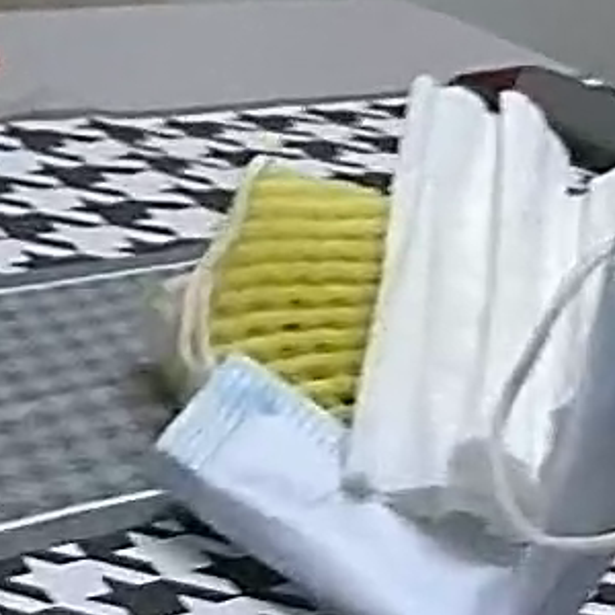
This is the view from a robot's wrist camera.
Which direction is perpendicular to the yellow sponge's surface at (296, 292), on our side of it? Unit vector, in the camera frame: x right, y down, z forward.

x=0.42, y=-0.18, z=-0.89

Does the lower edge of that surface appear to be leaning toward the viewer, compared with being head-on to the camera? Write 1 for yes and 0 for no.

1

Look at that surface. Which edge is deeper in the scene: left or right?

right

